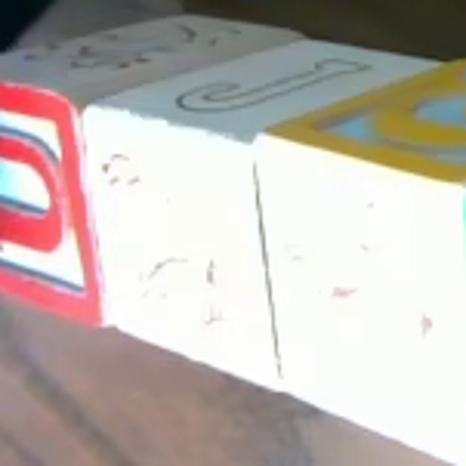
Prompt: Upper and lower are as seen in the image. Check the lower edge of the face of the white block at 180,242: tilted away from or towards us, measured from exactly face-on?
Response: away

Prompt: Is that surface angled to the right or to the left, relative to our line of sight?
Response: left

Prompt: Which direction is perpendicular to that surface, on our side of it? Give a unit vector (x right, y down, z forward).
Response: (-0.81, 0.34, -0.48)

